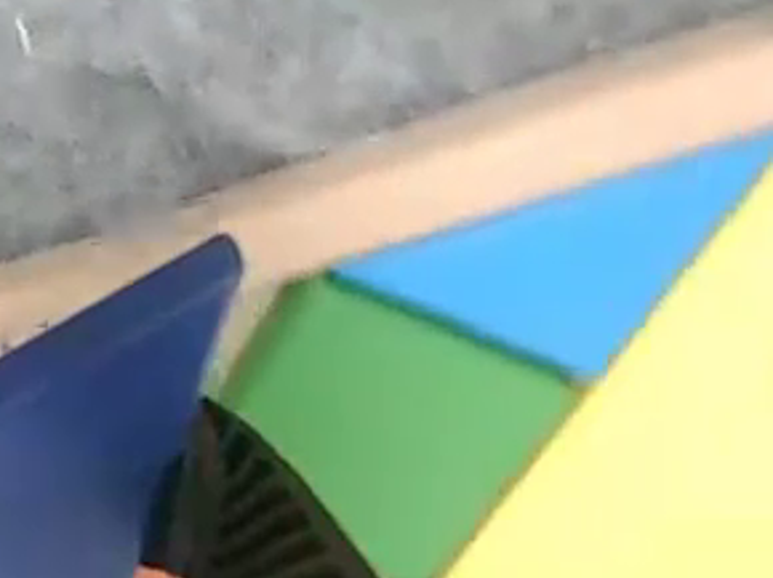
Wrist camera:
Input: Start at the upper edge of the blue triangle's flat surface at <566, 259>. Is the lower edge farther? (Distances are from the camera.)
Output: Yes
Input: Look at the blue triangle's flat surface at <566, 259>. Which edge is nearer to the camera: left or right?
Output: Left
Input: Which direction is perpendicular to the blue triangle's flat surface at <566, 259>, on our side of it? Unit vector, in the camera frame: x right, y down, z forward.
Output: (0.24, 0.43, -0.87)
